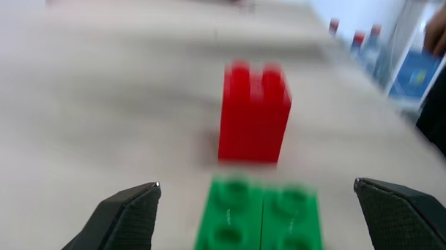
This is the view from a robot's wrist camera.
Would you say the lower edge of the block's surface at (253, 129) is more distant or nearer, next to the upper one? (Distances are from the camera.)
more distant
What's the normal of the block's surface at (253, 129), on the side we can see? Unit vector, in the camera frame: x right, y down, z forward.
(-0.05, 0.45, -0.89)
